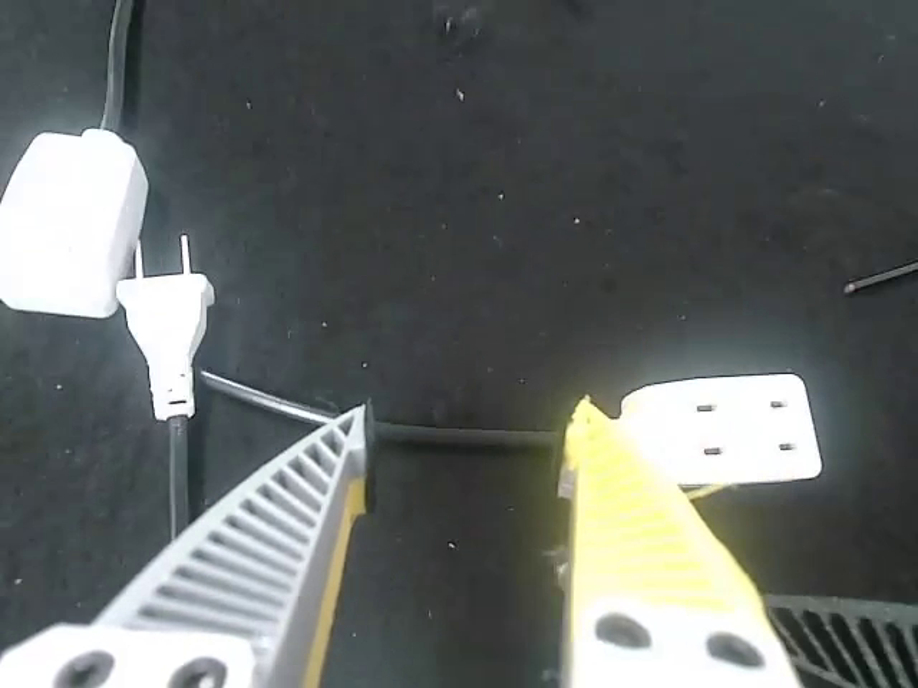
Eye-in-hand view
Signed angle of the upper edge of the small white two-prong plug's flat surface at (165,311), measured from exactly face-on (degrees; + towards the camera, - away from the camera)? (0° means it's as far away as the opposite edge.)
-37
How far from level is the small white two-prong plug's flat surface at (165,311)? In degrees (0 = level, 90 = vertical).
11 degrees
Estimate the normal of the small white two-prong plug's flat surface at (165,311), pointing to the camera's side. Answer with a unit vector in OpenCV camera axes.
(0.14, -0.55, -0.82)
